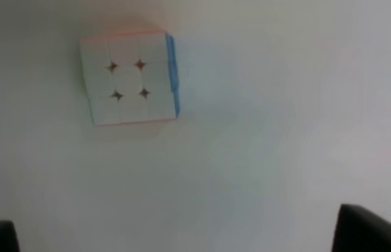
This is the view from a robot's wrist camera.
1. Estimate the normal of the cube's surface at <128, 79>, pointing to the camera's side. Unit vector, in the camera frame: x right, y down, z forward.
x=-0.01, y=0.21, z=-0.98
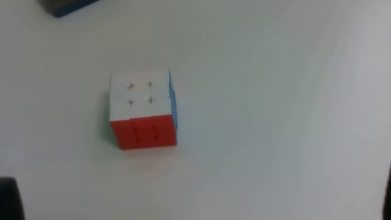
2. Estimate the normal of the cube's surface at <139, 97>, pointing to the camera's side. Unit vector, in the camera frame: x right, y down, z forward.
x=-0.08, y=-0.57, z=-0.81
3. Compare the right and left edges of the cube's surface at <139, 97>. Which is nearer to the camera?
right
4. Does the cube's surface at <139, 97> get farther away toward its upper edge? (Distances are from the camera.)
yep
